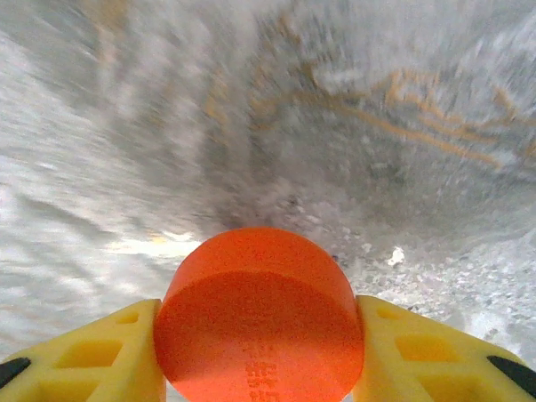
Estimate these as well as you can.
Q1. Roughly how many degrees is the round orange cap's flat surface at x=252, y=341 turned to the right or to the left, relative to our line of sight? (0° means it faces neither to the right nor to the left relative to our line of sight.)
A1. 5 degrees left.

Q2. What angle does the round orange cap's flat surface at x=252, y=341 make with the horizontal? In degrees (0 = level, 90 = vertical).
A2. 7 degrees.

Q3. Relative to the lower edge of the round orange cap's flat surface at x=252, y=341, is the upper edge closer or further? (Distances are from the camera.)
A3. Closer.

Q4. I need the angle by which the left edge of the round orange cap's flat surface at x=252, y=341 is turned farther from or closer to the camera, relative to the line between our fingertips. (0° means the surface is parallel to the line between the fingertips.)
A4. 3 degrees farther.

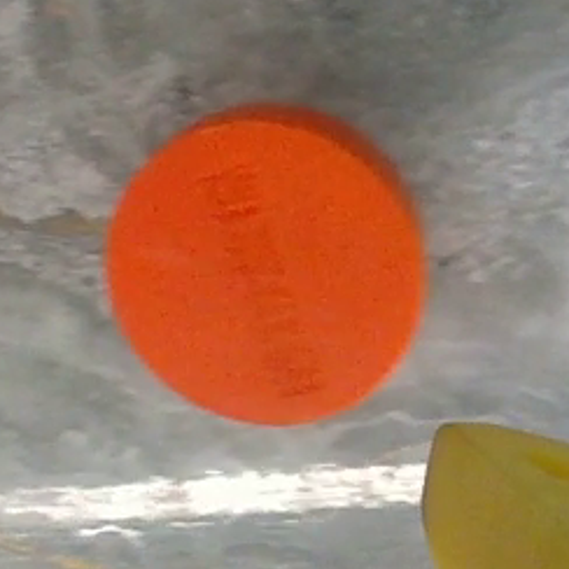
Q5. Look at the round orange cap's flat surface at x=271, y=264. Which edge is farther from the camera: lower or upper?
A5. Lower.

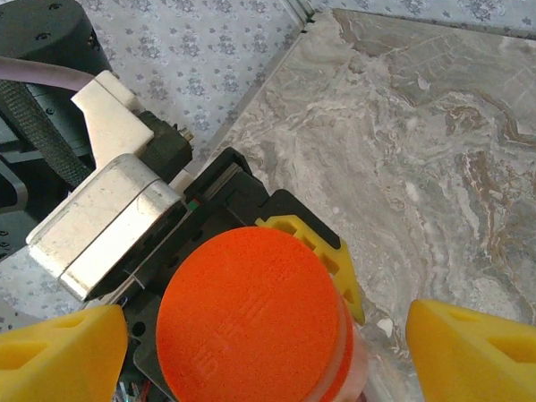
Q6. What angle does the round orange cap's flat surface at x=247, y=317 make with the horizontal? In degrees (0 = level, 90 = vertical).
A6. 23 degrees.

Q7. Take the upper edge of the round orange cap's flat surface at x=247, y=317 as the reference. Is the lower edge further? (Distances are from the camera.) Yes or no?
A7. No.

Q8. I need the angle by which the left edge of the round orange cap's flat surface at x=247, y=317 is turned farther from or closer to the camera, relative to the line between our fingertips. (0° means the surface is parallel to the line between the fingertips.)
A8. 13 degrees farther.

